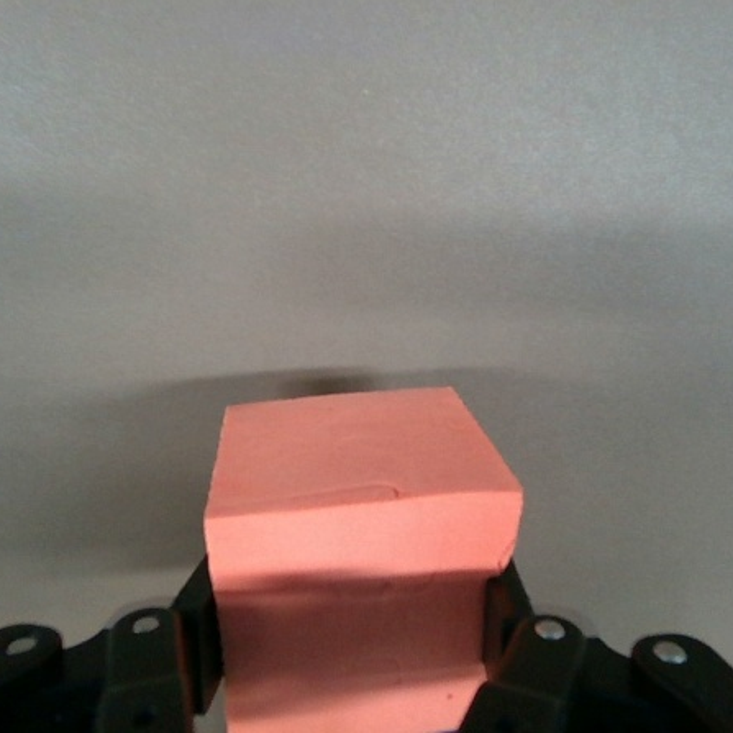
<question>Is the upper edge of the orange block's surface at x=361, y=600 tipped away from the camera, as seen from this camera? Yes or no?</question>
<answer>no</answer>
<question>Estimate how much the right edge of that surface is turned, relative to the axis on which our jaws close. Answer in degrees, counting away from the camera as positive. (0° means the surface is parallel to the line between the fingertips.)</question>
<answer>9</answer>
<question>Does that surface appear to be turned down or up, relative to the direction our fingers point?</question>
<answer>down</answer>
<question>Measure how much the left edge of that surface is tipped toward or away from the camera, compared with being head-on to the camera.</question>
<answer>toward by 8 deg</answer>
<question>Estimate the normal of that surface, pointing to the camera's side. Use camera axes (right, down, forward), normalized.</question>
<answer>(0.10, 0.36, -0.93)</answer>
